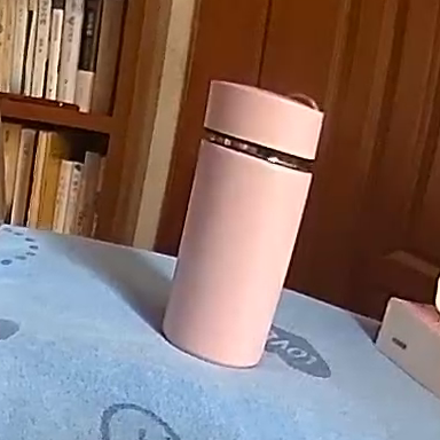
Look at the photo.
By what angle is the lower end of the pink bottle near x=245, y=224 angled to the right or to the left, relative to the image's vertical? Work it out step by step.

Ends: lower x=210, y=361; upper x=271, y=88
Result: 12° left

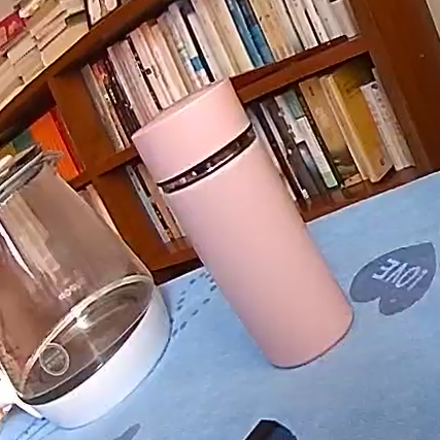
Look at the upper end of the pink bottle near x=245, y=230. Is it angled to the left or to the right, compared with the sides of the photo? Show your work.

Ends: upper x=178, y=101; lower x=320, y=354
Result: Left

